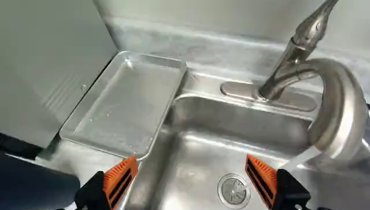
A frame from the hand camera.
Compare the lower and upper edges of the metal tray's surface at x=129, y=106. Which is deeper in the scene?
The upper edge.

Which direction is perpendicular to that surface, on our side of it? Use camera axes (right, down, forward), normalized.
[-0.07, -0.57, -0.82]

